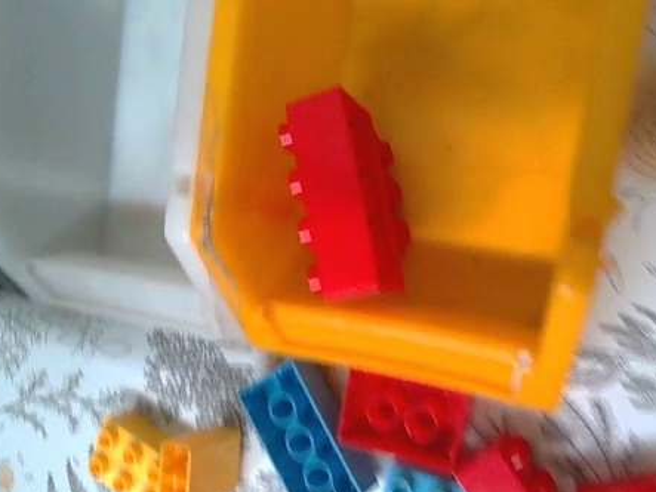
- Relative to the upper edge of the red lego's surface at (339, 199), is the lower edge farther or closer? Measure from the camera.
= closer
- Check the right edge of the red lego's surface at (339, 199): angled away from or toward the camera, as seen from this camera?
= toward
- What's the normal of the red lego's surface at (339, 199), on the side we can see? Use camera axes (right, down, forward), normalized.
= [-0.37, -0.08, -0.92]
